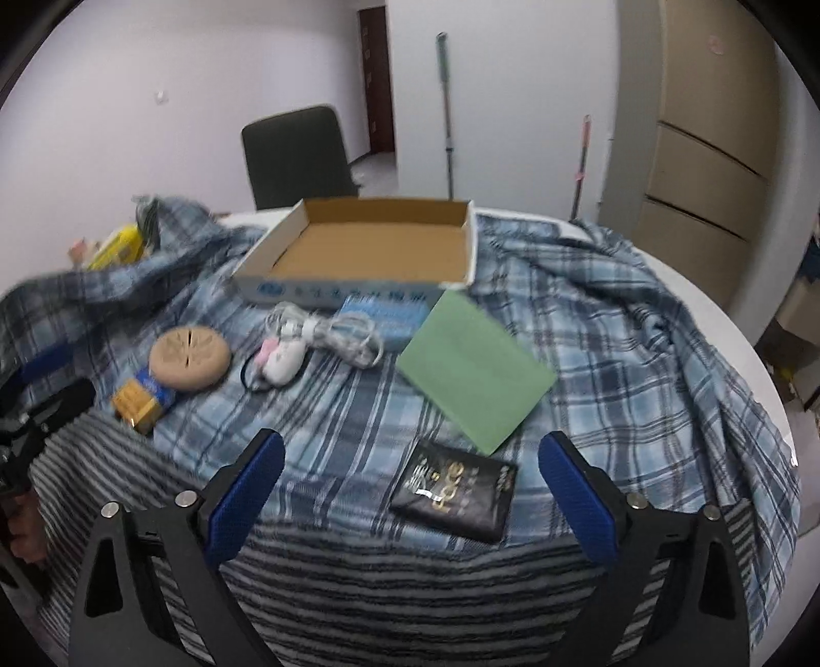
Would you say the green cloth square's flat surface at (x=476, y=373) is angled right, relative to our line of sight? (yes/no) no
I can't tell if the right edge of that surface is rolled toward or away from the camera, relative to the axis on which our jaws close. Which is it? toward
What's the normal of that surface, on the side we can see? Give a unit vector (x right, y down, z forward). x=-0.55, y=-0.07, z=-0.83
